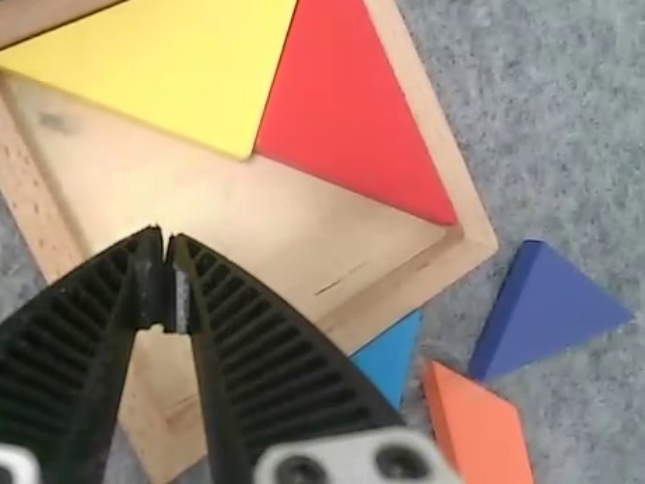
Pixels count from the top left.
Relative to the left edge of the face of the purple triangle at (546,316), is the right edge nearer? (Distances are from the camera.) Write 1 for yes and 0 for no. 0
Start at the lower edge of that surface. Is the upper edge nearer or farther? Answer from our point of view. nearer
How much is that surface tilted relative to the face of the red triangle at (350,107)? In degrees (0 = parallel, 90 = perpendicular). 5°
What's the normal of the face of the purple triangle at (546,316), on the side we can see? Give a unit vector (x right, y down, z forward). [0.46, 0.08, -0.88]
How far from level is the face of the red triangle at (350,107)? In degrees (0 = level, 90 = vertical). 4°
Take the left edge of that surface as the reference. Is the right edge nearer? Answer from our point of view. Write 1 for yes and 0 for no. 0
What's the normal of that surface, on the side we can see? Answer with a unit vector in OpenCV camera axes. [0.52, 0.01, -0.85]
